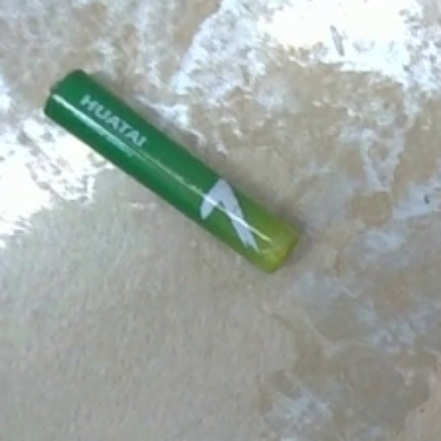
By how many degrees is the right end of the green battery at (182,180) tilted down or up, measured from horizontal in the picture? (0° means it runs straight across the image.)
36 deg down.
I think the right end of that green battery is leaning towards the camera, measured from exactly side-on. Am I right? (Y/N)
Y
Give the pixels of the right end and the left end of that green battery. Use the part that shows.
(287,256) and (53,88)
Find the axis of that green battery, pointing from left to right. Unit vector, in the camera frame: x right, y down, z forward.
x=0.80, y=0.59, z=-0.09
